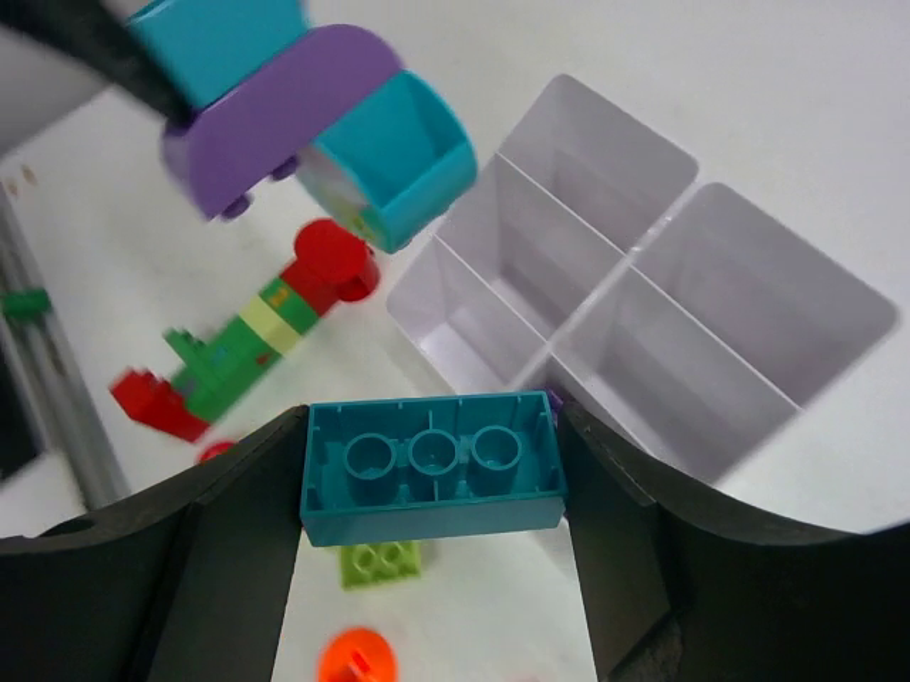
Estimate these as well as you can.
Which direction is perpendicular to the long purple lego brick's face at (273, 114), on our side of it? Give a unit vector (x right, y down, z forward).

x=0.56, y=0.42, z=-0.71

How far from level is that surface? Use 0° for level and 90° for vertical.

68°

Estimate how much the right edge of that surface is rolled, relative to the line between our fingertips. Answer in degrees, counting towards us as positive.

-35

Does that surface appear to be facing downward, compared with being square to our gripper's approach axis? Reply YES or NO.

NO

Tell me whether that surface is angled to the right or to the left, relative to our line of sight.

To the right

